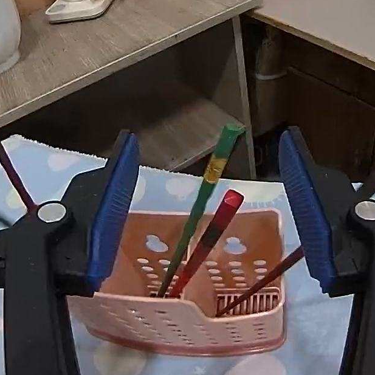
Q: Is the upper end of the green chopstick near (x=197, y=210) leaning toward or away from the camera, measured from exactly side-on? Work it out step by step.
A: Ends: upper (x=234, y=122); lower (x=158, y=297)
Axis, lower to upper (right, down, forward): (0.27, -0.73, -0.63)
Result: Toward
